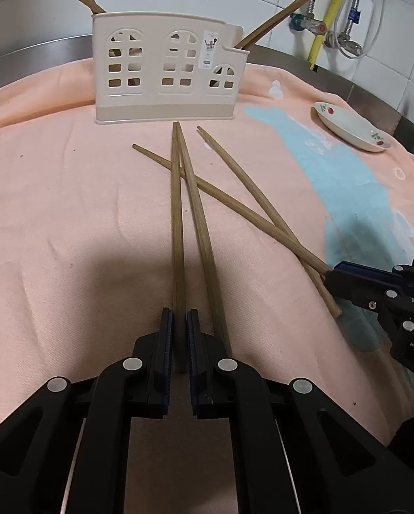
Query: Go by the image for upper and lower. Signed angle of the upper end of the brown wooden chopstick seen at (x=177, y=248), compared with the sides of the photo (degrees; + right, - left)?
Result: -2
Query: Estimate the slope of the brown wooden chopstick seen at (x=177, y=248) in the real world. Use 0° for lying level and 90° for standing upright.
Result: 1 degree
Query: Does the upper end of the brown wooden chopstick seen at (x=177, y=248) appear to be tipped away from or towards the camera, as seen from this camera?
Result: Away from the camera
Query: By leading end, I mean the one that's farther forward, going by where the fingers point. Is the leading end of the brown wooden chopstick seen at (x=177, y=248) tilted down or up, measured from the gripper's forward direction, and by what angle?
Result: Up by 40 degrees
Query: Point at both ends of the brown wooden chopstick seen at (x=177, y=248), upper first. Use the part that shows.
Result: (x=174, y=123) and (x=181, y=373)
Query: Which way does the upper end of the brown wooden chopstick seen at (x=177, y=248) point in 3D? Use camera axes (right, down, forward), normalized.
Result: x=-0.09, y=-0.83, z=0.56
